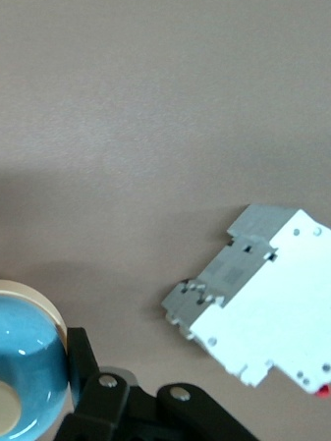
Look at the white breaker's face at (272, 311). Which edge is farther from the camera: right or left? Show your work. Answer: Normal (right, down, forward): x=0.36, y=0.12, z=-0.92
Result: Right
